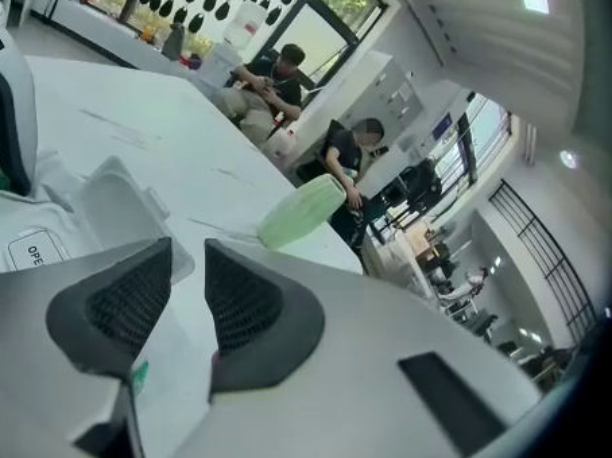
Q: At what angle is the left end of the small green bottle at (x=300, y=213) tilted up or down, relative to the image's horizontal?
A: 36 degrees down
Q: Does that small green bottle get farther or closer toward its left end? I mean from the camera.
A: Farther
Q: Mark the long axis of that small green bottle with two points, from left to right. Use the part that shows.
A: (x=261, y=240) and (x=339, y=183)
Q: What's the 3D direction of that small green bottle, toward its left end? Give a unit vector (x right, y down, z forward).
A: [-0.77, 0.51, 0.39]
